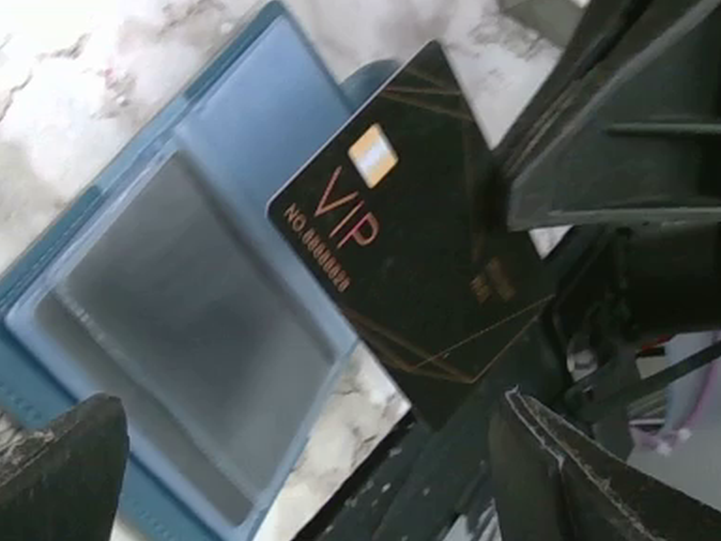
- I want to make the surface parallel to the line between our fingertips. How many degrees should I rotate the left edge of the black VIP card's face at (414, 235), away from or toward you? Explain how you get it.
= Normal (right, down, forward): x=0.57, y=0.26, z=-0.78
Line between the fingertips: x=1.00, y=0.00, z=0.02
Result: Turn it away from me by 34°.
